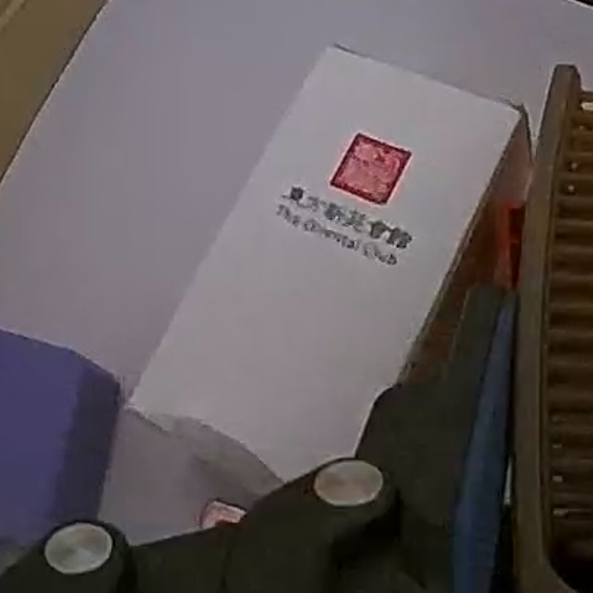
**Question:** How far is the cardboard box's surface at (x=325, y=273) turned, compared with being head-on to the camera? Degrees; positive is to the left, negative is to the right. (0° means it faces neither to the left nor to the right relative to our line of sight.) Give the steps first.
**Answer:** Normal (right, down, forward): (-0.28, -0.31, -0.91)
Result: 16

